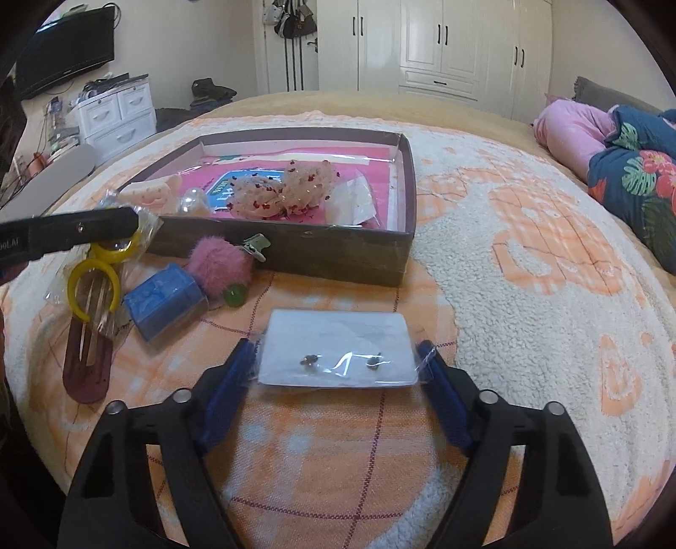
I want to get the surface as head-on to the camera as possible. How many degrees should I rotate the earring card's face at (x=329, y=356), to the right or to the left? Turn it right by 7 deg
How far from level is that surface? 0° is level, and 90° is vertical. 6 deg
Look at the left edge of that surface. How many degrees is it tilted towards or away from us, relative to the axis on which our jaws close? Away by 5 deg
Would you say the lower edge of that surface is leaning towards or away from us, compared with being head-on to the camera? Towards
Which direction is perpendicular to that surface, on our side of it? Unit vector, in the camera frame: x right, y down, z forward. [-0.07, -0.76, -0.65]
